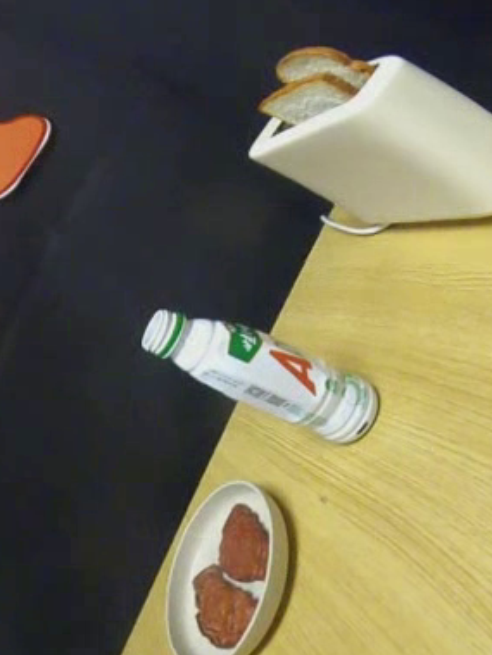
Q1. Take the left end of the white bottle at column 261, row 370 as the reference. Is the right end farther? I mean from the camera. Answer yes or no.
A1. Yes.

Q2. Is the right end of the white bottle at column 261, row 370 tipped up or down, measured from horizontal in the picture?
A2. Down.

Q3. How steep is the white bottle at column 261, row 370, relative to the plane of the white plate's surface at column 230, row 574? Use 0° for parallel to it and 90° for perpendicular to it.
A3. 79 degrees.

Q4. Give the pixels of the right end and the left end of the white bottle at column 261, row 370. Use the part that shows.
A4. column 371, row 423 and column 148, row 325

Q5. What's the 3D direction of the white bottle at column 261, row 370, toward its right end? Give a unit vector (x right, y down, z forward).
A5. x=0.87, y=0.44, z=0.21

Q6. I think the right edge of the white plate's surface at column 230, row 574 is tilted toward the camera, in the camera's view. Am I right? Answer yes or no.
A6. Yes.

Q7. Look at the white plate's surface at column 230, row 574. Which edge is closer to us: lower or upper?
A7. Lower.

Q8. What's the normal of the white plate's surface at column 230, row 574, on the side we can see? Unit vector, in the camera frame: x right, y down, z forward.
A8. x=-0.85, y=-0.37, z=-0.38

